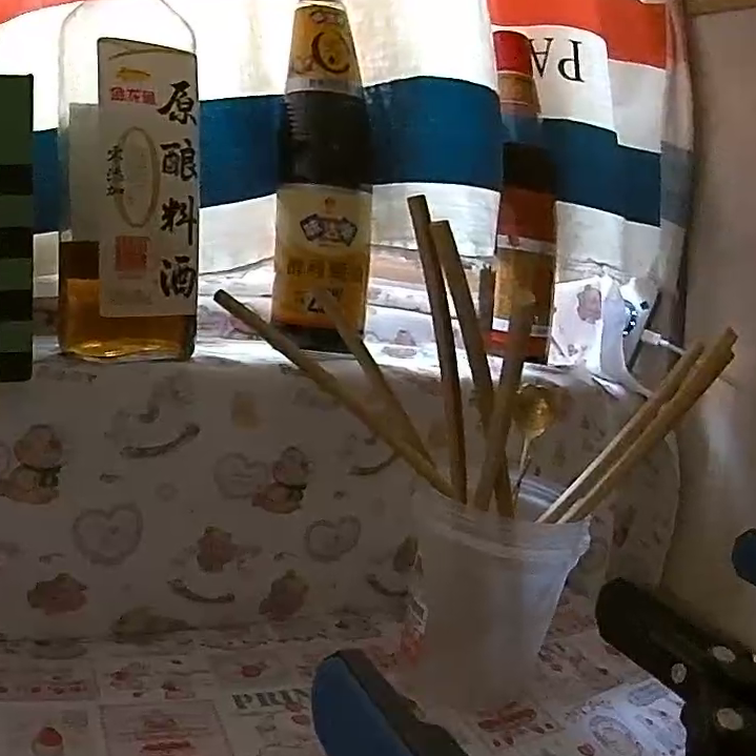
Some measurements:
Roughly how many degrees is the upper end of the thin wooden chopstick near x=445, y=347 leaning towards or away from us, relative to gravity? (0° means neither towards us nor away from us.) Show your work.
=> Ends: upper x=414, y=194; lower x=461, y=503
Axis, lower to upper (right, down, forward): (-0.17, -0.89, -0.42)
Up: (0.11, -0.99, -0.12)
Result: Towards us by 20°.
